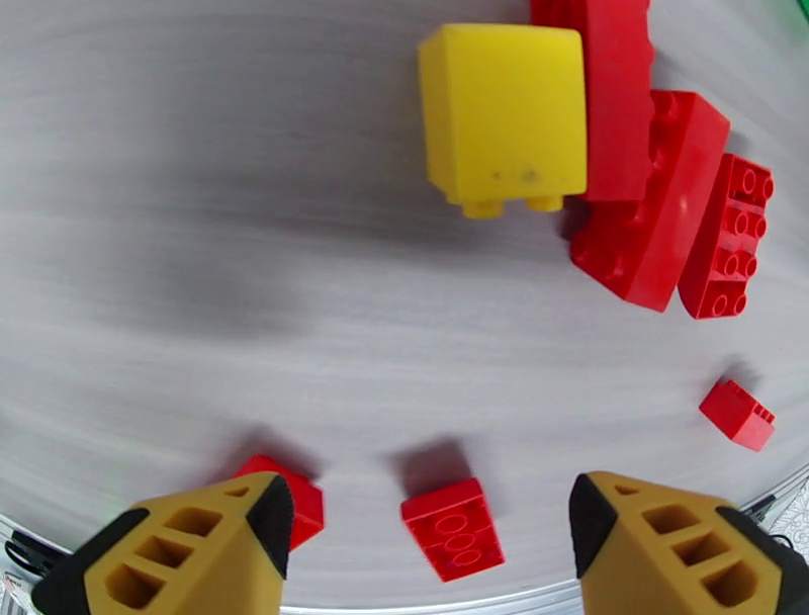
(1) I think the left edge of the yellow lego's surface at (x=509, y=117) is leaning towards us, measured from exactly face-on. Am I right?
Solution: yes
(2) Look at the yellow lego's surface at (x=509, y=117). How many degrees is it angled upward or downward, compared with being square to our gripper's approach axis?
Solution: 3 deg upward
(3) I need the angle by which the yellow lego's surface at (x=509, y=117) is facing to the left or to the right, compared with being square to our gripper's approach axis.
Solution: 10 deg to the right
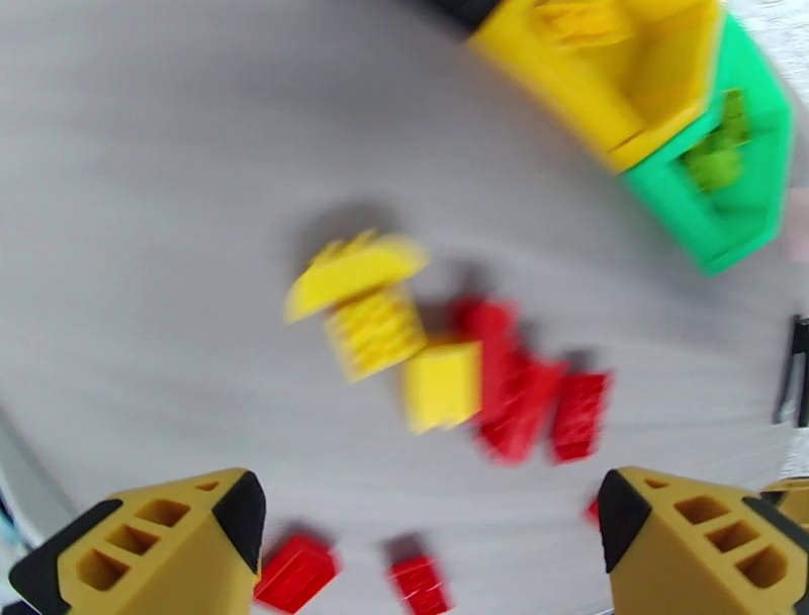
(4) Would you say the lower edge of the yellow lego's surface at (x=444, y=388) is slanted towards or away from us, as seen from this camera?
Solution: away from us
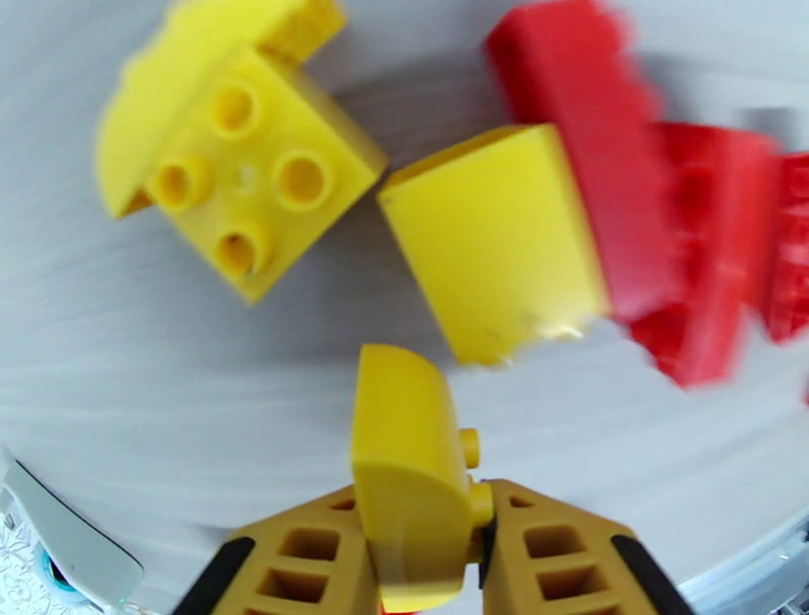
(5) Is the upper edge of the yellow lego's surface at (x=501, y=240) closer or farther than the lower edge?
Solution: closer
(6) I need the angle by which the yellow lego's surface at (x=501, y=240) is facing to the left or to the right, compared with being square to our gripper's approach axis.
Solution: 1 deg to the right
